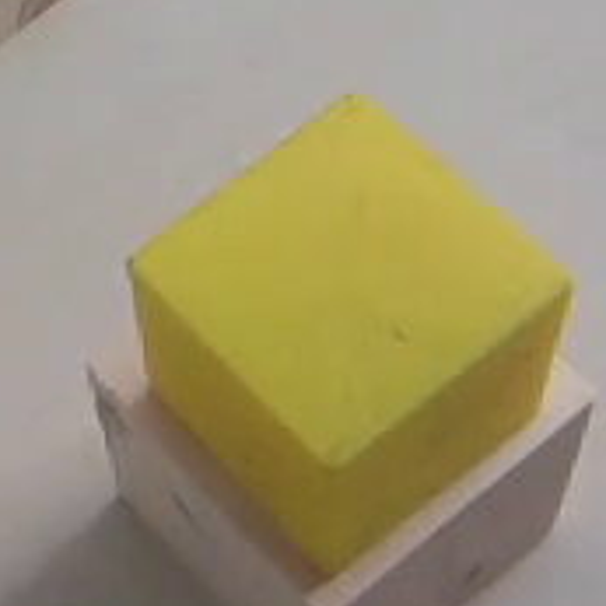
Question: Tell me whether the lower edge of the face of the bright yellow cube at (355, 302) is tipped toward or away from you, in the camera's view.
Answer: Toward.

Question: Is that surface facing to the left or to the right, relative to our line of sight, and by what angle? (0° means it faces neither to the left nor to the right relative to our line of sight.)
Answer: 3 deg right.

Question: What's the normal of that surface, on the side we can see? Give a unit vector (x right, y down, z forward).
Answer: [0.03, -0.46, -0.89]

